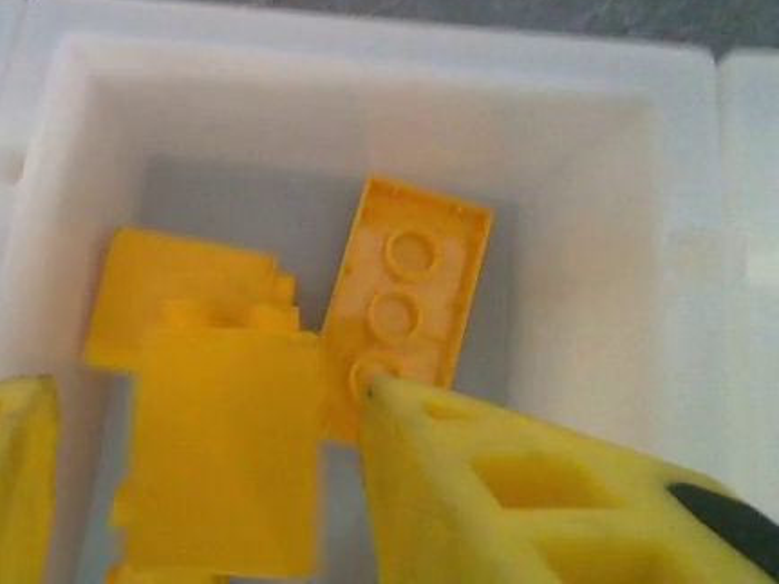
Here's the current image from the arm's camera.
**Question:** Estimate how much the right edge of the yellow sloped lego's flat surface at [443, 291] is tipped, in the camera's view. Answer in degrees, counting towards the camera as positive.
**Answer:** -10

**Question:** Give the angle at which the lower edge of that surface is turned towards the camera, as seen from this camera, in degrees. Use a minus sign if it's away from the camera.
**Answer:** 6

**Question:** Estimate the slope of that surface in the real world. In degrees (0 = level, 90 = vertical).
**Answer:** 1°

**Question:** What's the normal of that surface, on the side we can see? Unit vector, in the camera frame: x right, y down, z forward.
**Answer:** [0.10, -0.10, -0.99]

